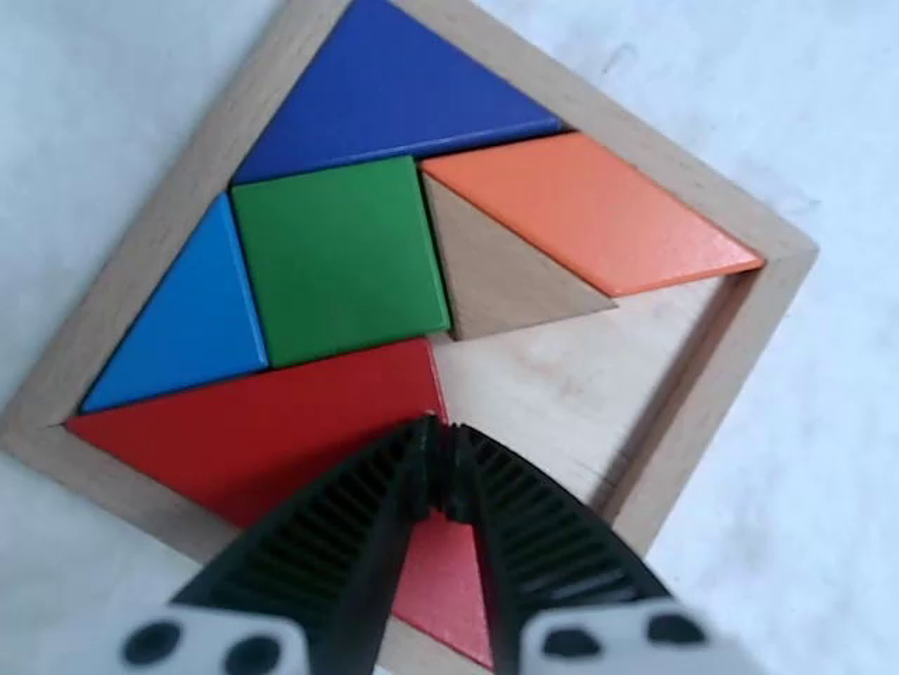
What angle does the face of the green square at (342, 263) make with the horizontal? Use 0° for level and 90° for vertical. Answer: 2 degrees.
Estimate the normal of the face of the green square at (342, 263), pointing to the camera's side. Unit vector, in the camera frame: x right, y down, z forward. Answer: x=0.12, y=0.00, z=-0.99
